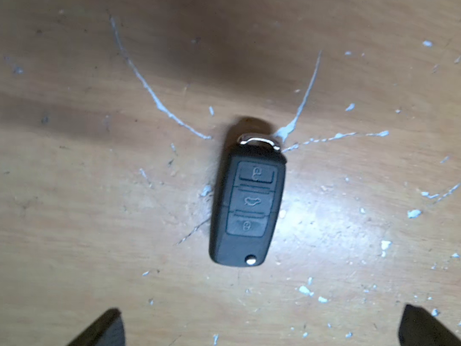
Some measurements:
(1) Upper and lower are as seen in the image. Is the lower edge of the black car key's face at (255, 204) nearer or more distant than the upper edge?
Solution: more distant
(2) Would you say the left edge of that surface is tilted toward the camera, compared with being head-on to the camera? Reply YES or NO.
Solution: YES
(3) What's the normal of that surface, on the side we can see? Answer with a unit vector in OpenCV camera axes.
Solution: (0.07, 0.38, -0.92)
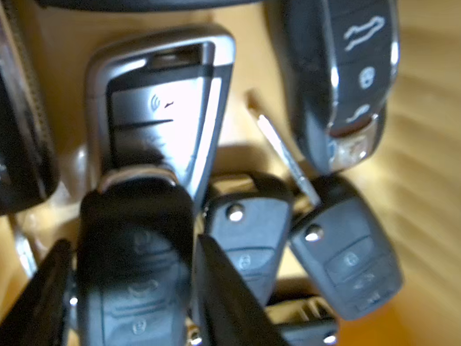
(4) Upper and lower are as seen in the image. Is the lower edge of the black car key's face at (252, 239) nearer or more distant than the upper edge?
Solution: more distant
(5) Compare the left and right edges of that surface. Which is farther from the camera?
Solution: right
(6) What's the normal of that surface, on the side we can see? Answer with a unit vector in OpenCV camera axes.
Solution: (0.41, 0.47, -0.78)
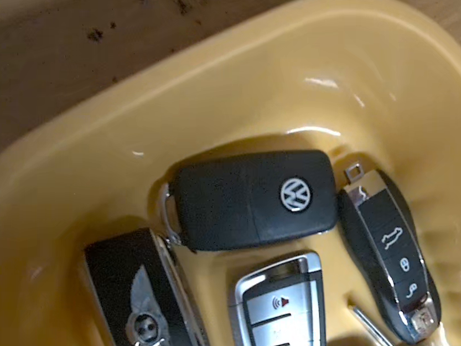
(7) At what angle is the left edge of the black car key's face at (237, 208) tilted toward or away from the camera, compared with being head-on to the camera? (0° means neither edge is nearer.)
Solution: toward by 1 degree
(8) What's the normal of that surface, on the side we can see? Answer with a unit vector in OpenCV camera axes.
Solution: (0.00, -0.15, -0.99)
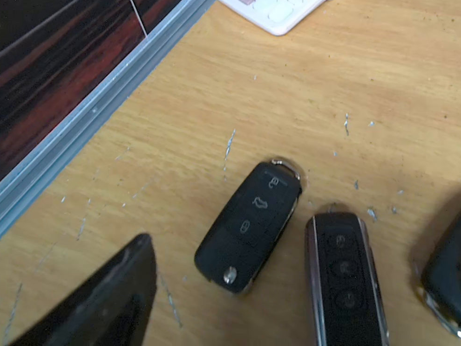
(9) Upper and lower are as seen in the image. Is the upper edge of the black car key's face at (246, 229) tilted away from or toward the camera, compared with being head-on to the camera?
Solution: away
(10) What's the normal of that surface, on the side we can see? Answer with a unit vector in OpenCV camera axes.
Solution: (-0.14, -0.45, -0.88)
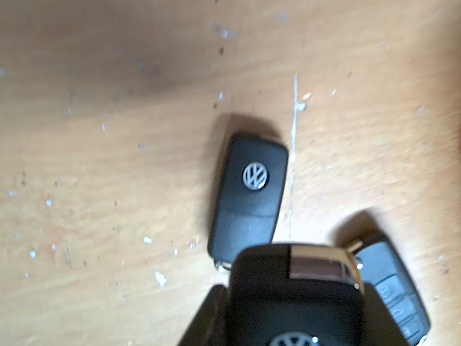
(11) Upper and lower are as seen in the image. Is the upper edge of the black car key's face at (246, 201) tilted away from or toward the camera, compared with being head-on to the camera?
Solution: toward
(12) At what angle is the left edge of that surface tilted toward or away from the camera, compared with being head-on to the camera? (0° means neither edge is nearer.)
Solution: away by 1 degree
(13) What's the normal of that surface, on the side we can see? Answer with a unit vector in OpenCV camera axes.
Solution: (-0.07, 0.23, -0.97)
